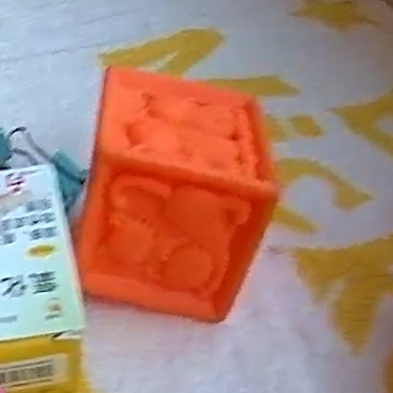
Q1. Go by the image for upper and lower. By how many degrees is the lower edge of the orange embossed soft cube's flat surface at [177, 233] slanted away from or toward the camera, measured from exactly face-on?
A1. 38 degrees away from the camera

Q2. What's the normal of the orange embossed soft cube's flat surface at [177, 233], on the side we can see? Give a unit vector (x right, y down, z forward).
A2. x=-0.03, y=0.57, z=-0.82

